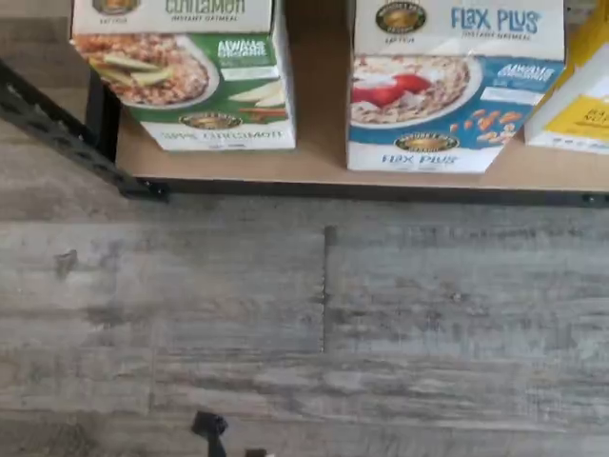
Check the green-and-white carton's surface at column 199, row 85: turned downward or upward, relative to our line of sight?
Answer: downward
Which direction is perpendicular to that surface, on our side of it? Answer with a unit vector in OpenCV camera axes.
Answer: [0.00, 0.98, -0.21]
